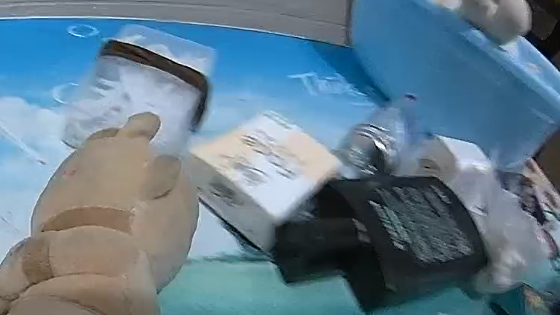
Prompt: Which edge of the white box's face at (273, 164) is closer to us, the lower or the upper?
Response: lower

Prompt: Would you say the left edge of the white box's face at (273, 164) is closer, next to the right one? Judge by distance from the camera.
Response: yes

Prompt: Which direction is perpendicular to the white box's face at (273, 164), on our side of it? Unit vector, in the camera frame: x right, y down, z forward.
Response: (0.37, -0.73, -0.58)

